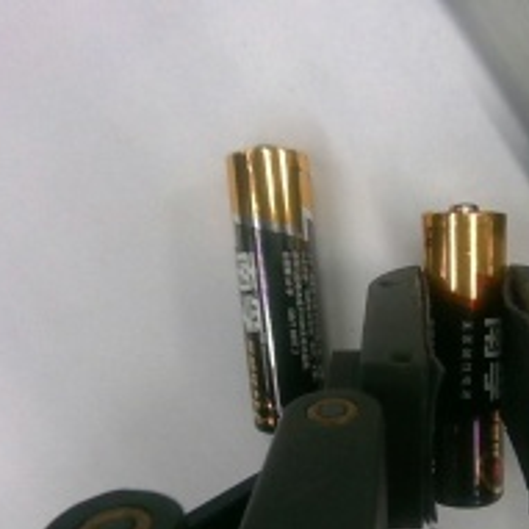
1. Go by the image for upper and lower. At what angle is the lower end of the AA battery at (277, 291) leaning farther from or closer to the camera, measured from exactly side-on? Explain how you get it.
Ends: lower (289, 429); upper (266, 147)
Axis, upper to lower (right, down, forward): (0.07, 1.00, -0.01)
Result: Farther from the camera by 2 deg
